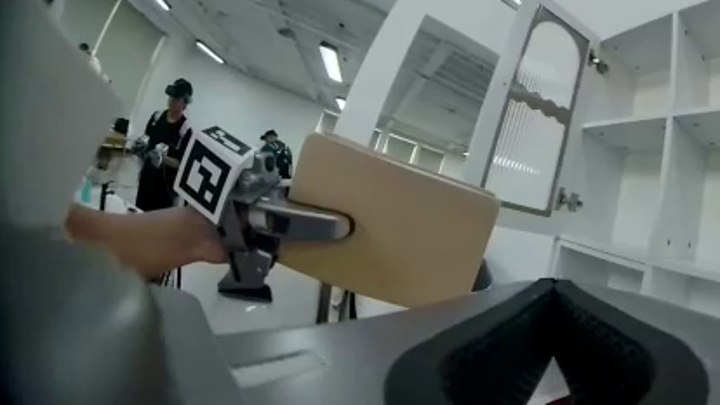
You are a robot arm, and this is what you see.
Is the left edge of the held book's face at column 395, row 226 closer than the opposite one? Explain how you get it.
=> Normal (right, down, forward): (-0.32, 0.17, -0.93)
Result: Nope
